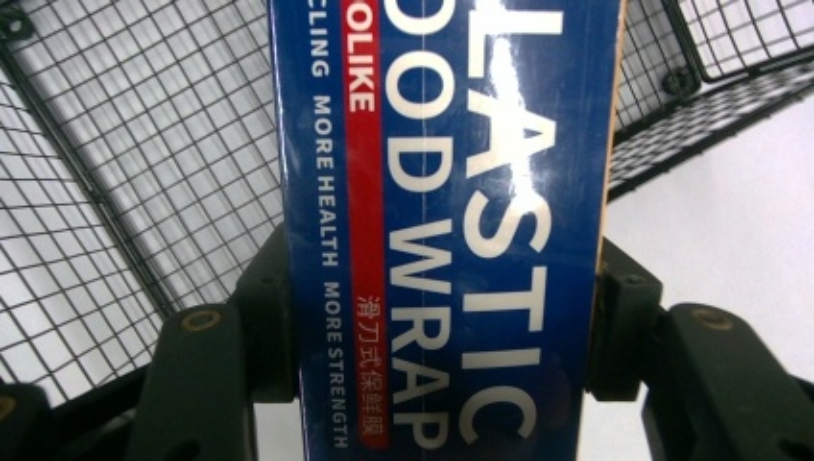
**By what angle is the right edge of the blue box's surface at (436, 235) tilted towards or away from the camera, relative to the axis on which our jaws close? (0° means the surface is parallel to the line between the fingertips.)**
Away from the camera by 2°.

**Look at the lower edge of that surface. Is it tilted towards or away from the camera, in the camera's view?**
Away from the camera.

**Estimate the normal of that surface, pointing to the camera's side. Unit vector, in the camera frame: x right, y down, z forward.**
[0.04, 0.25, -0.97]

